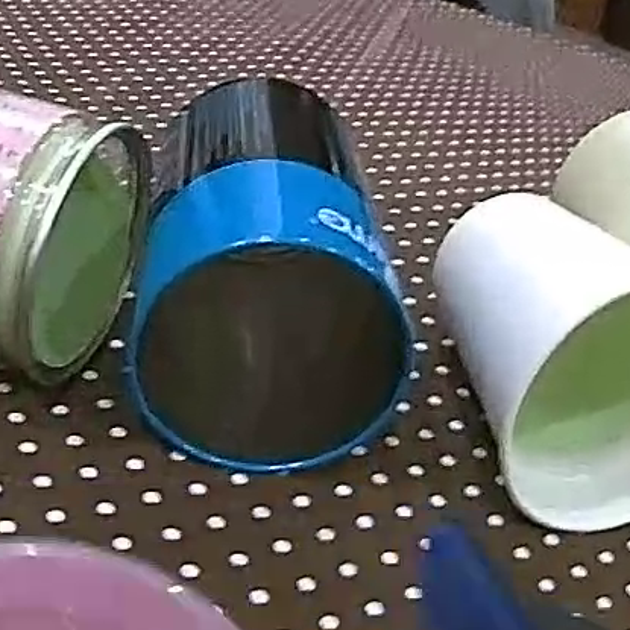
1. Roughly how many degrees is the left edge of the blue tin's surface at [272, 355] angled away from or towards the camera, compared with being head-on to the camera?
4° towards the camera
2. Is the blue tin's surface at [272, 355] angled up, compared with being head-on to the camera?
no
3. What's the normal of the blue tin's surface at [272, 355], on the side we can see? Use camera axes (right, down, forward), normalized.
[0.10, 0.55, -0.83]
